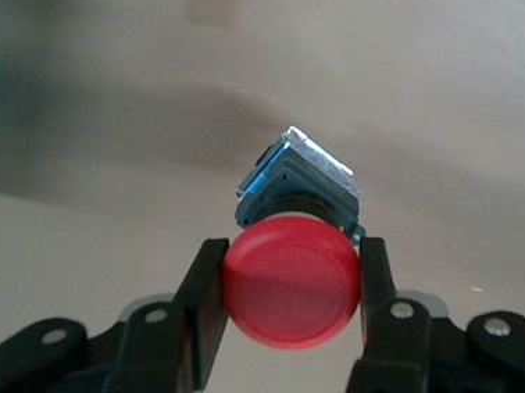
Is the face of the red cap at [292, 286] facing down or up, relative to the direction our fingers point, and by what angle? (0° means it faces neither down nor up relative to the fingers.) 2 deg down
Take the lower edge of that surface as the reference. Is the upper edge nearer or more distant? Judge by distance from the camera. nearer
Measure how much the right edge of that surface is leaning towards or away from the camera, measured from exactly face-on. 3 deg towards
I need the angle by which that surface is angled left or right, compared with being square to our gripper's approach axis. 1 deg right
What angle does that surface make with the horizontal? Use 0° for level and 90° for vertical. 4 deg
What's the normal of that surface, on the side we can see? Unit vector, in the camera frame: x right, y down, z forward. (-0.10, 0.35, -0.93)
